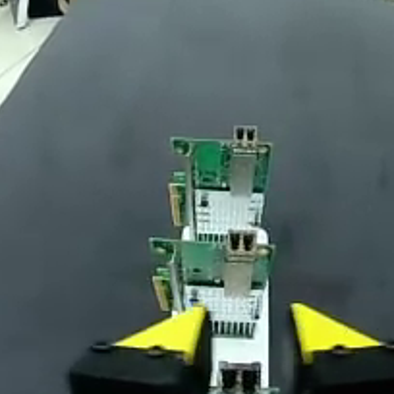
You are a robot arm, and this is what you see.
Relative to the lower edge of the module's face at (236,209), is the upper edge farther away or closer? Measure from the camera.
Closer.
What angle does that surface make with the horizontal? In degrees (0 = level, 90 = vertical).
86 degrees.
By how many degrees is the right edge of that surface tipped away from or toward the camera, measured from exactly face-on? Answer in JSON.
{"direction": "toward", "degrees": 7}
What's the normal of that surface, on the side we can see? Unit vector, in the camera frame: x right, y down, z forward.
[-0.15, 0.73, -0.67]
